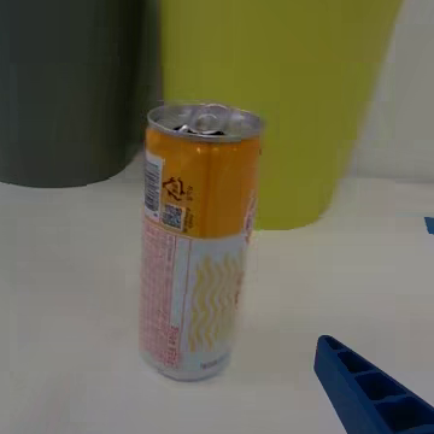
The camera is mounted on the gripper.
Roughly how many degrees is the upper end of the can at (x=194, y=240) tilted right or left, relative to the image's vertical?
4 degrees right
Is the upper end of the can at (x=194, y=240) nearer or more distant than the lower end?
Nearer
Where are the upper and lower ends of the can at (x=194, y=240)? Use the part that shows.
(x=204, y=103) and (x=184, y=380)
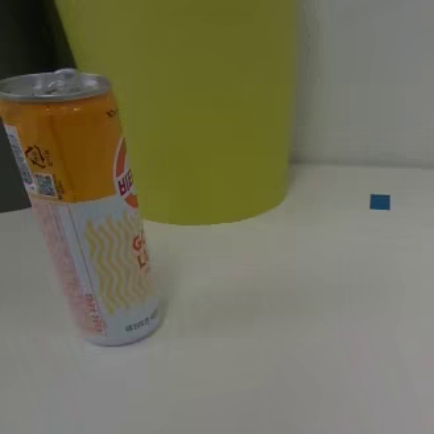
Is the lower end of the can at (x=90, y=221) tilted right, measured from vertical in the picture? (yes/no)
Yes
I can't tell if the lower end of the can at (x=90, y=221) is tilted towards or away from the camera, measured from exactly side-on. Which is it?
Away
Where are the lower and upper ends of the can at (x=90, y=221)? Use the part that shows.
(x=122, y=344) and (x=49, y=70)
